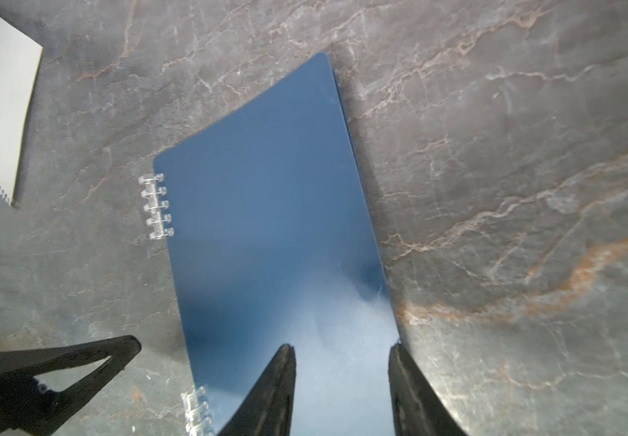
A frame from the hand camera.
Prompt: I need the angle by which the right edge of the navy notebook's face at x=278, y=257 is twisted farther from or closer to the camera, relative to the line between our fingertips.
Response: 21 degrees closer to the camera

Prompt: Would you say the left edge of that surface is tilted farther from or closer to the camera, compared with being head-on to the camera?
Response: Farther from the camera

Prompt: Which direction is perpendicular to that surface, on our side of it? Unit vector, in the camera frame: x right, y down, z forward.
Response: [-0.46, 0.04, -0.88]

